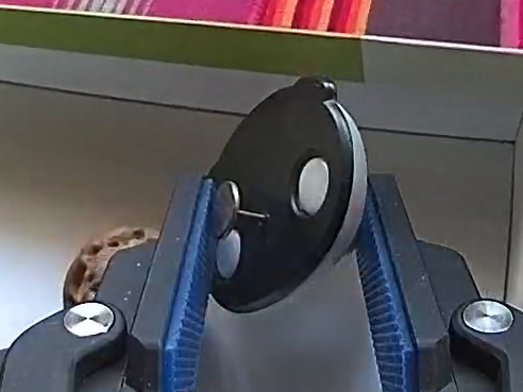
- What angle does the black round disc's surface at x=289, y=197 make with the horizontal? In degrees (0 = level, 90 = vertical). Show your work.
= Normal (right, down, forward): [-0.78, -0.18, -0.60]
Up: [-0.17, -0.41, -0.90]
Result: 42 degrees.
